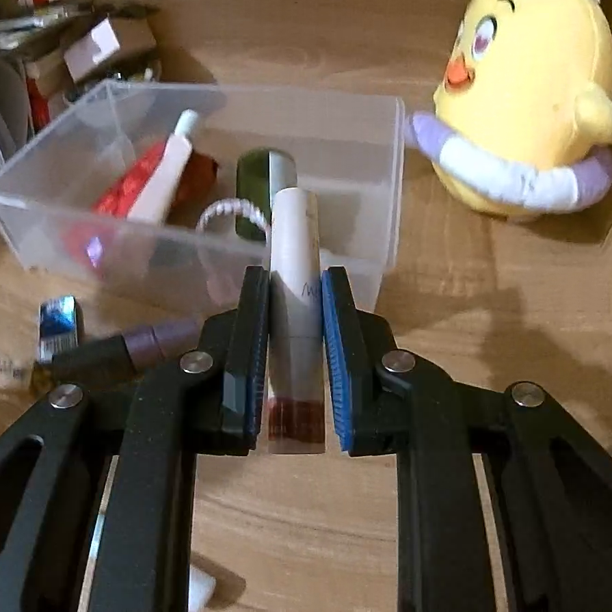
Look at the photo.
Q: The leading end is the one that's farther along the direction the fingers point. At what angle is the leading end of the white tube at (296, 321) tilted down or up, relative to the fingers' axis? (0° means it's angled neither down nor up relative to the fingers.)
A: 38° up
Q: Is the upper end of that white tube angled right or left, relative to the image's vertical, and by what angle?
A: 0°
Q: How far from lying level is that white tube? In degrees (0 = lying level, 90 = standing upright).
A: 16°
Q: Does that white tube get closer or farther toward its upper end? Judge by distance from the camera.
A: farther
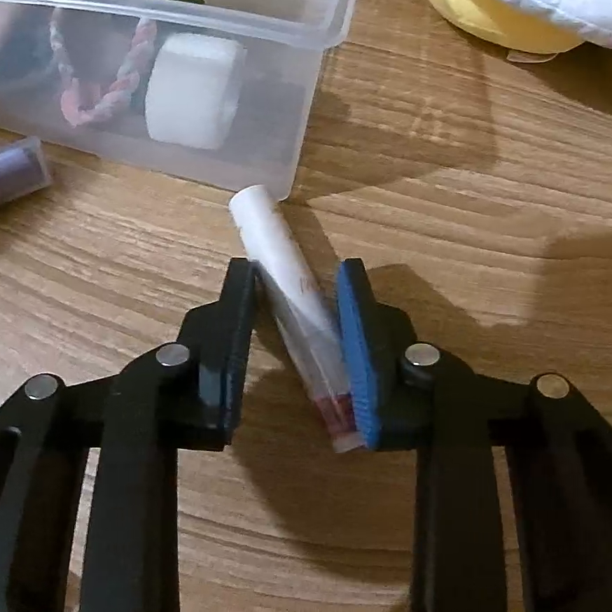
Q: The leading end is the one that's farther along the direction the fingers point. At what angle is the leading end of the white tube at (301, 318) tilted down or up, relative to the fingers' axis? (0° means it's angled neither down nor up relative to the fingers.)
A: 39° up
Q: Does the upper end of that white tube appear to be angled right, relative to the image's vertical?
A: nope
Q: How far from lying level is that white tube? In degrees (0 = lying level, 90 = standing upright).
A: 1°
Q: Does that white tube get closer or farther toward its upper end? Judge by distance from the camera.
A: farther
